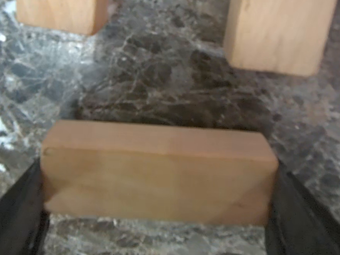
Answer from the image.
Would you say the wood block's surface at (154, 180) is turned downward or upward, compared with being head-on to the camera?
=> downward
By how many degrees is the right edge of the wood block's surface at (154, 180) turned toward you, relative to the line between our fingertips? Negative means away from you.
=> 1
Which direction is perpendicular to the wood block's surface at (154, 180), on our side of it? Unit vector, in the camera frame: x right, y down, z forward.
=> x=0.03, y=0.53, z=-0.85
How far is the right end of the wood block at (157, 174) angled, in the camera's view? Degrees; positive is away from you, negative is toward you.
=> 3
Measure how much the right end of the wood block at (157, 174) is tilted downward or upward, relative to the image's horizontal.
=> downward by 4°
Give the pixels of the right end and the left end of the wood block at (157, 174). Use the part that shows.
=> (280, 184) and (37, 165)
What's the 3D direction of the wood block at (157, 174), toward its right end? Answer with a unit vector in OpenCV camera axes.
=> x=1.00, y=0.06, z=0.08
